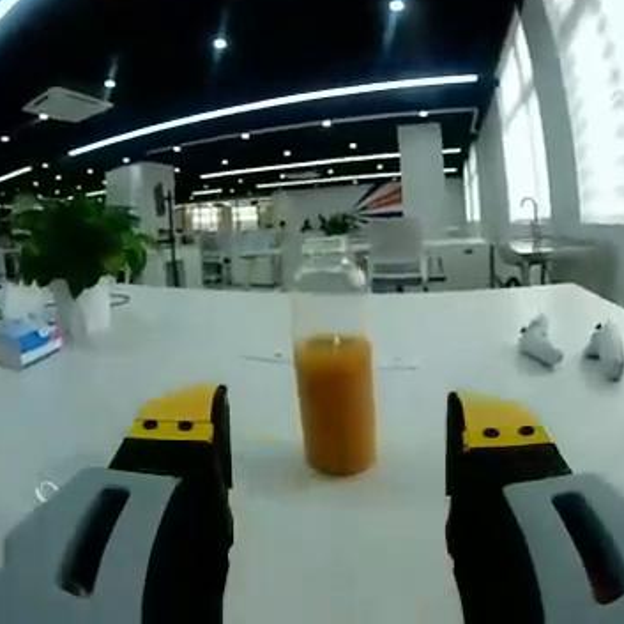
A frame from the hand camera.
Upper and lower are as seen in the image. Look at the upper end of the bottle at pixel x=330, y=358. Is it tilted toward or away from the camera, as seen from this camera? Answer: toward the camera
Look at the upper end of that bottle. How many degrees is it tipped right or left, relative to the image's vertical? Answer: 6° left
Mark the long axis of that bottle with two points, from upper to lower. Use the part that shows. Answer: x=319, y=238 and x=343, y=475
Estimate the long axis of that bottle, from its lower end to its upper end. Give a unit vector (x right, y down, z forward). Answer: x=-0.09, y=-0.98, z=-0.20
